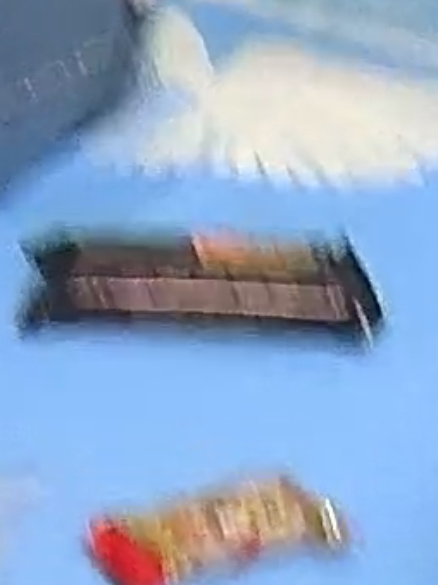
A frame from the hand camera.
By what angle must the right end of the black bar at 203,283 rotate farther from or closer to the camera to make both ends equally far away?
Turn it closer to the camera by 9 degrees.

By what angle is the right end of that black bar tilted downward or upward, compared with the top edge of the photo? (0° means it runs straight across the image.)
Down by 3 degrees.

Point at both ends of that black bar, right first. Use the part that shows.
385,295 and 21,278

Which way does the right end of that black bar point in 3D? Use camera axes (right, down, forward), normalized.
[0.98, 0.04, 0.17]

